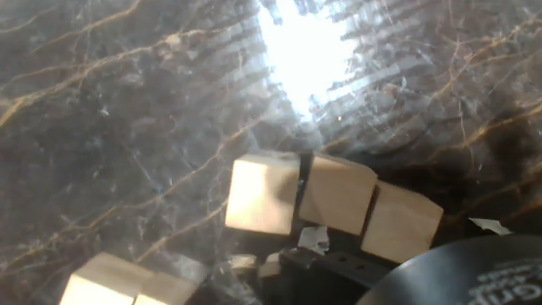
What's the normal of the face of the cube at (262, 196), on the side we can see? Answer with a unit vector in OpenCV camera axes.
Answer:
[-0.06, 0.12, -0.99]
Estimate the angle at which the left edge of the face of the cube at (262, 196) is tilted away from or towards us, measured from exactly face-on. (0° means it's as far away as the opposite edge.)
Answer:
5 degrees away from us
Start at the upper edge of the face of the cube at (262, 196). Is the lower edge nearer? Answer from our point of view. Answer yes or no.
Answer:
no
